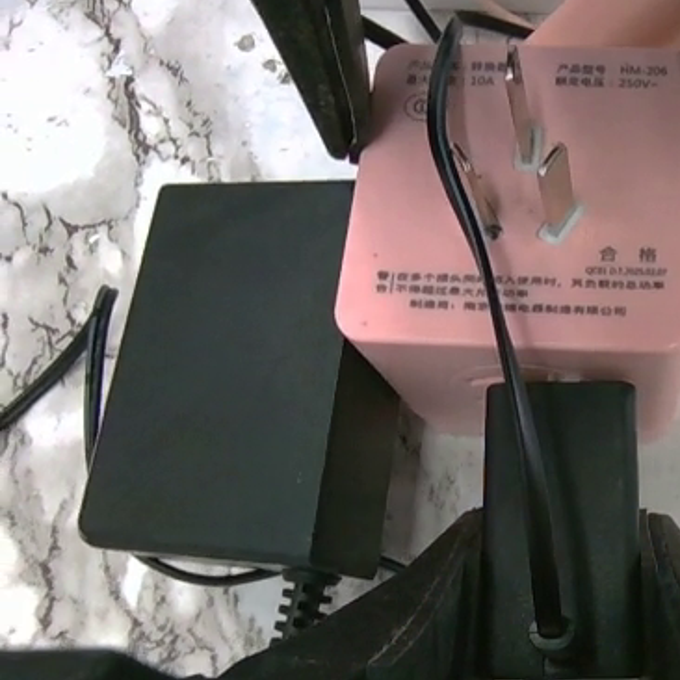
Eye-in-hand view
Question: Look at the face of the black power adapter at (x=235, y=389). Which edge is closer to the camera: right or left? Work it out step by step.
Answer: Normal (right, down, forward): x=-0.38, y=-0.40, z=-0.83
Result: Right.

